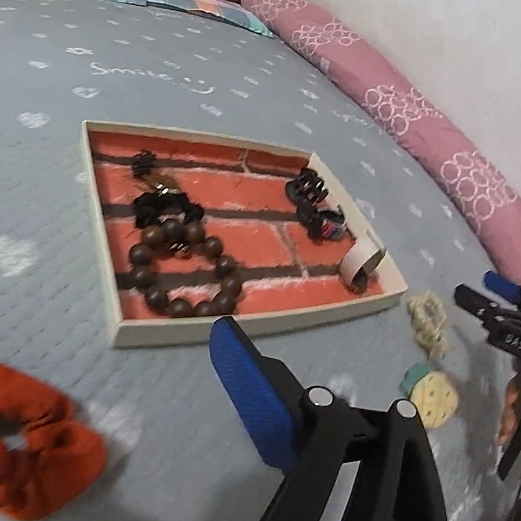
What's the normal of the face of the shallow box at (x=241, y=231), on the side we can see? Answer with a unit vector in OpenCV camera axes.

(0.47, -0.63, -0.62)

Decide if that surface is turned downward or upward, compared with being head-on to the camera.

Up.

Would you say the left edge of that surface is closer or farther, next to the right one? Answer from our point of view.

Closer.

